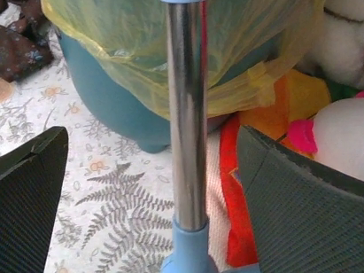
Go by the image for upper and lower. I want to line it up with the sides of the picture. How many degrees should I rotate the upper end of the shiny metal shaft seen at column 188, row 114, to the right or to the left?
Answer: Turn it 1° to the right
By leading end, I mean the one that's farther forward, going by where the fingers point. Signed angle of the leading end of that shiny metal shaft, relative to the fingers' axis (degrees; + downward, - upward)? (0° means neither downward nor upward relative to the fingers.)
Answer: -67
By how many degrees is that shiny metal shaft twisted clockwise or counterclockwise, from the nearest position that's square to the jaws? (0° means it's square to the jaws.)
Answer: 3° counterclockwise
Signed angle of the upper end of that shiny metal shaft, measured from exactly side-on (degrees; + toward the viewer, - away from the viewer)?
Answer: 35
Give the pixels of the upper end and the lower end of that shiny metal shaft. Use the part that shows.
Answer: column 185, row 3 and column 190, row 230
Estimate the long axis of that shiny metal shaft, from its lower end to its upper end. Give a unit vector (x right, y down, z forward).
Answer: x=-0.02, y=-0.82, z=-0.57
